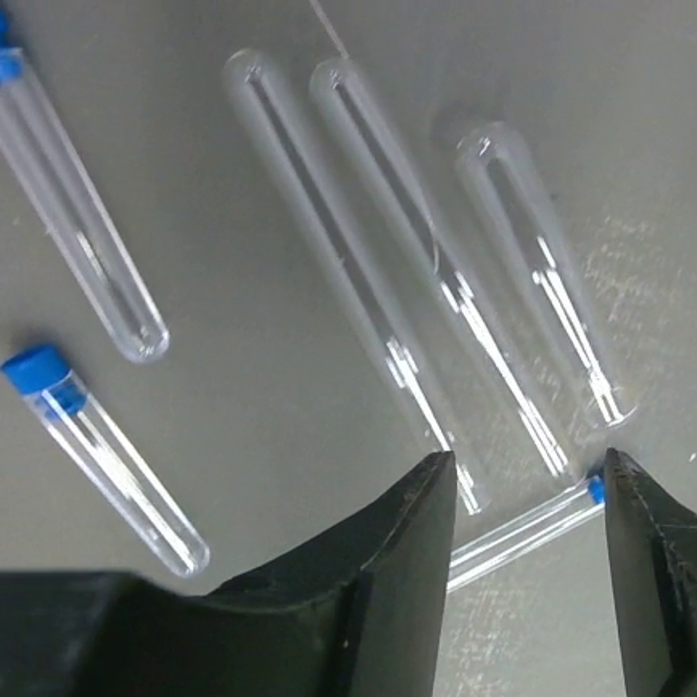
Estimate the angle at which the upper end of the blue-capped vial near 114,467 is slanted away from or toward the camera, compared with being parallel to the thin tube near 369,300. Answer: 7 deg toward the camera
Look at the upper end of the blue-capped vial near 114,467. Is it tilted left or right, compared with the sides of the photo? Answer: left
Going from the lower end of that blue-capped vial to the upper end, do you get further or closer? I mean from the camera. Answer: closer
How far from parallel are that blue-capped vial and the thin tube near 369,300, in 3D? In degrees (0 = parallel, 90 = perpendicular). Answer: 7 deg
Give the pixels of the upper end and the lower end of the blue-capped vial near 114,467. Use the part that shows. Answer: 20,352 and 200,570
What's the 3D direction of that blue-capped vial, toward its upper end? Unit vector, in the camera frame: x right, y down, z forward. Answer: x=-0.37, y=-0.83, z=-0.42
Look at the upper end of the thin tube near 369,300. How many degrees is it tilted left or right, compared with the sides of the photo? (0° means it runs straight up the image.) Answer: 29 deg left
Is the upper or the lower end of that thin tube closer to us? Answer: the upper end
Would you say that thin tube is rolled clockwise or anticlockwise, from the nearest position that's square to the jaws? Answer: anticlockwise
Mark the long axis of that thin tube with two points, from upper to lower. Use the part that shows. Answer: 234,54 and 483,509
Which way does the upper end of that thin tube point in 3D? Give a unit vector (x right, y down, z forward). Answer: x=-0.47, y=-0.82, z=-0.34
